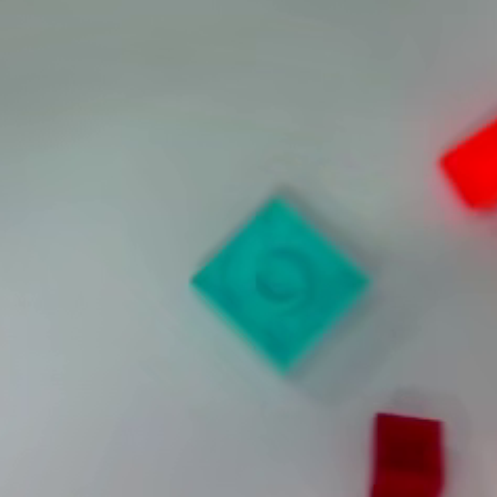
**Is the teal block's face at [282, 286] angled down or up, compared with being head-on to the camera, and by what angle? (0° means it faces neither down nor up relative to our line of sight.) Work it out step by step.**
Normal (right, down, forward): x=0.03, y=-0.26, z=-0.96
Result: 14° up

